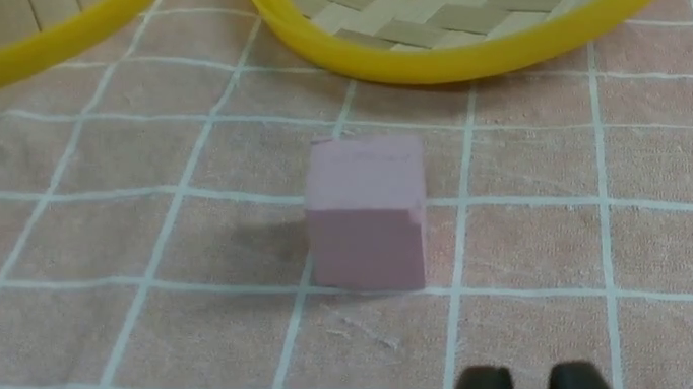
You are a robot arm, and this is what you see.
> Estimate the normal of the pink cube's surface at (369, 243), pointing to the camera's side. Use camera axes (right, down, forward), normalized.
[-0.12, 0.66, -0.74]
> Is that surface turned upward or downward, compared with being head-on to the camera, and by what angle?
Downward by 45 degrees.
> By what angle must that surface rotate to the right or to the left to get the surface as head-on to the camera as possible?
Turn it to the right by 8 degrees.
